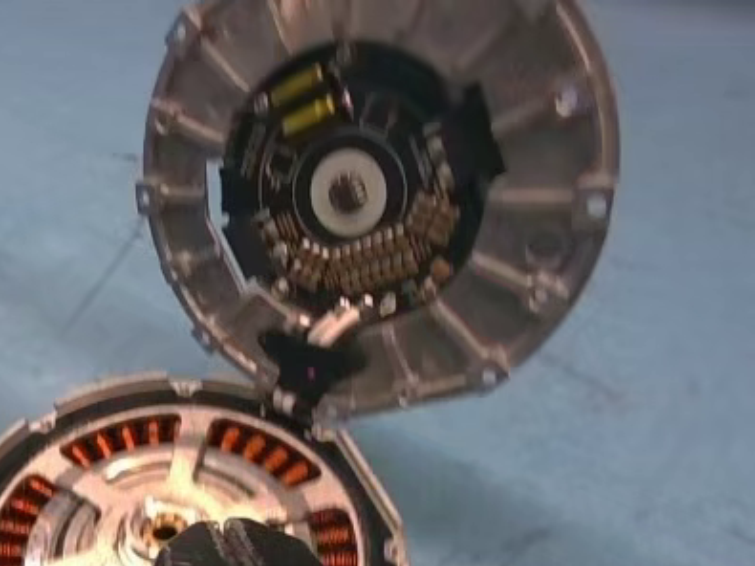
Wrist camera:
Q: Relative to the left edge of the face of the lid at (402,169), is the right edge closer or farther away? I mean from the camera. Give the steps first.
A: Normal (right, down, forward): x=-0.37, y=0.23, z=-0.90
Result: closer
